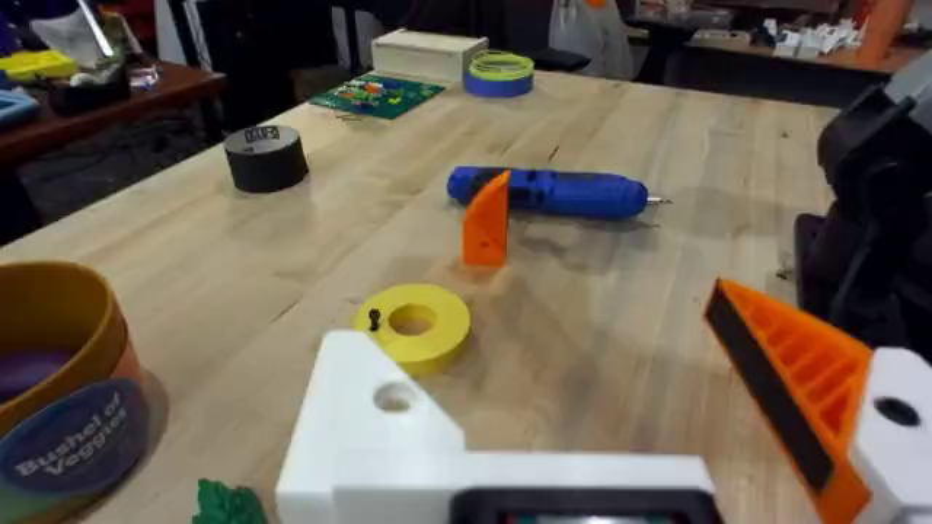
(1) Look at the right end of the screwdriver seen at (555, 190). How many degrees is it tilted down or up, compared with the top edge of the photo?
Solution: down by 9 degrees
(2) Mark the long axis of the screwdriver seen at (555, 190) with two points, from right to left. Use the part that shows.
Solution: (669, 208) and (448, 174)
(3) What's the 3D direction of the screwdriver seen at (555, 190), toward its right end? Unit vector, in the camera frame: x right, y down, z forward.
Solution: x=0.95, y=0.18, z=-0.24
